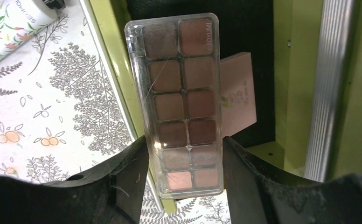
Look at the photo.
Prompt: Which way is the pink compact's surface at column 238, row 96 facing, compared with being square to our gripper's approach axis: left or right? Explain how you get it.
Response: Normal (right, down, forward): (0.39, 0.29, -0.87)
Fingers: (0.02, -0.76, 0.65)
Result: right

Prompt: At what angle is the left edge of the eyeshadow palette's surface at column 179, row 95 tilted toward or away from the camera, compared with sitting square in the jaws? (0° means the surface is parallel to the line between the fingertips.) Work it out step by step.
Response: Normal (right, down, forward): (-0.01, 0.37, -0.93)
Line between the fingertips: (1.00, -0.01, -0.04)
Result: toward the camera by 1°

